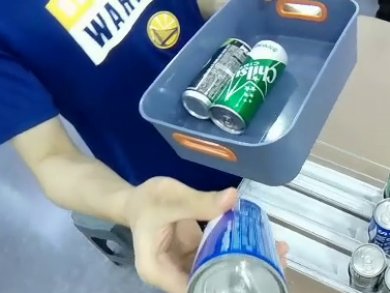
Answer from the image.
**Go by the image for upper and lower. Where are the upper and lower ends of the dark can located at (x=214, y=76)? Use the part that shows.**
(x=242, y=40) and (x=187, y=112)

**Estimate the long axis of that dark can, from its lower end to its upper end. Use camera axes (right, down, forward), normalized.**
x=0.52, y=-0.78, z=0.35

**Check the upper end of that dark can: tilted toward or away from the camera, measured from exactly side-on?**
Away.

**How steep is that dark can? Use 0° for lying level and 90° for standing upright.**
0 degrees.

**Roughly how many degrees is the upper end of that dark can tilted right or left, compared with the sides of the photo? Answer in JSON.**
{"direction": "right", "degrees": 38}

